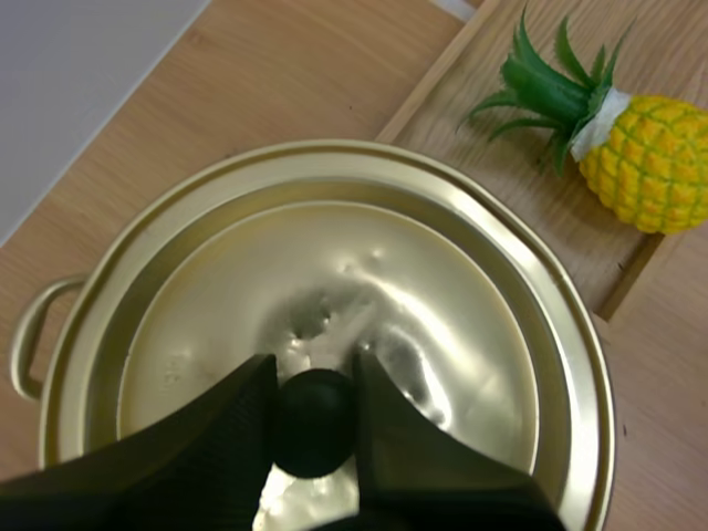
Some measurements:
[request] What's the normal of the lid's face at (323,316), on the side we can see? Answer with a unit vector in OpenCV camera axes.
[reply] x=-0.06, y=-0.08, z=-0.99
